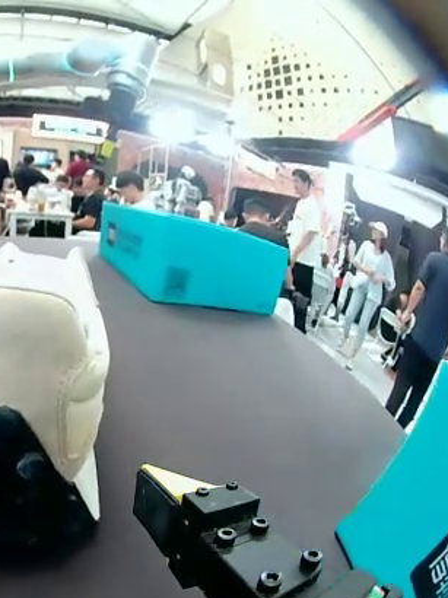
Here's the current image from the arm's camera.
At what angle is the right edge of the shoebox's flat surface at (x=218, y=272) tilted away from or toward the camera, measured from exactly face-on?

36° away

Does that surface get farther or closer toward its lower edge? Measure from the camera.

Farther

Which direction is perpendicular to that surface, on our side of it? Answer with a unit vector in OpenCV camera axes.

x=0.57, y=0.35, z=-0.74

